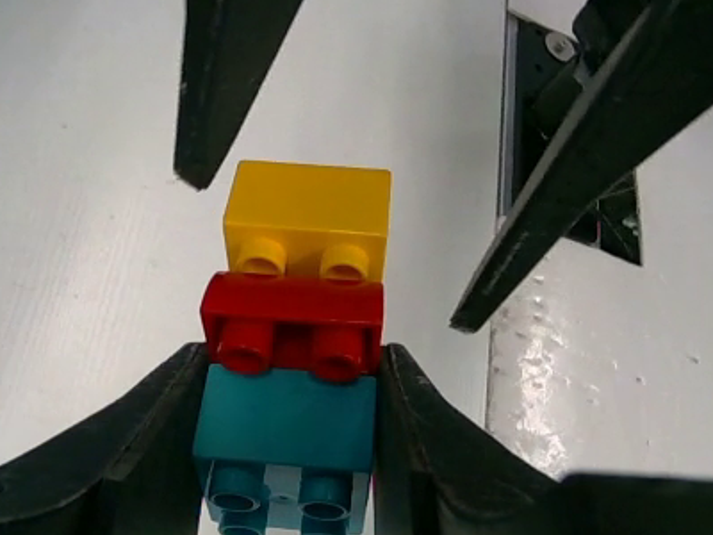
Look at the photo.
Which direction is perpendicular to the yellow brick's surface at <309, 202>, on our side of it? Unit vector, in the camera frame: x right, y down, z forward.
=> x=0.04, y=-0.62, z=-0.78
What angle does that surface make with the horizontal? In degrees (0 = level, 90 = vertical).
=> 25°
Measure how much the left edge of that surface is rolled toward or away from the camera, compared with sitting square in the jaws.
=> 1° away
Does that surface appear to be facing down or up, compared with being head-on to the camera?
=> up
